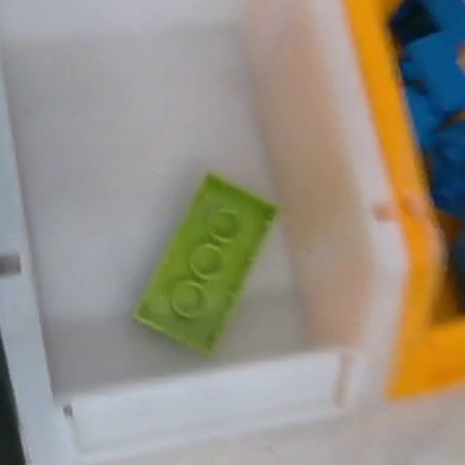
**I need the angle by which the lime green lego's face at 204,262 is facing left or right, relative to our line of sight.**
7° right

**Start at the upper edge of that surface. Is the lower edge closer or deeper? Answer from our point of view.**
Closer

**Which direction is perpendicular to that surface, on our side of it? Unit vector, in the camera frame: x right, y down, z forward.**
(0.15, -0.30, -0.94)

